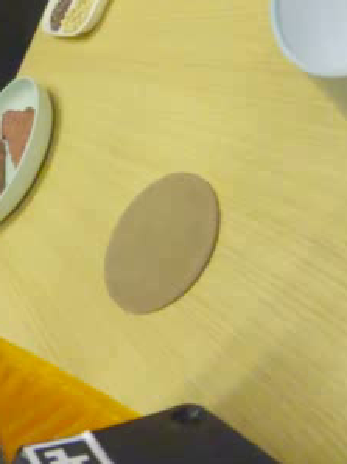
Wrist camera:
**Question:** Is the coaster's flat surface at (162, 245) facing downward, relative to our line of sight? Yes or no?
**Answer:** no

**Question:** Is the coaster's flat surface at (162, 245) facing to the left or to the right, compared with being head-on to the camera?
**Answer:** to the left

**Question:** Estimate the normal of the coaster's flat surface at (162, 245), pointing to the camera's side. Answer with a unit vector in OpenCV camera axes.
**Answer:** (-0.72, -0.34, -0.60)

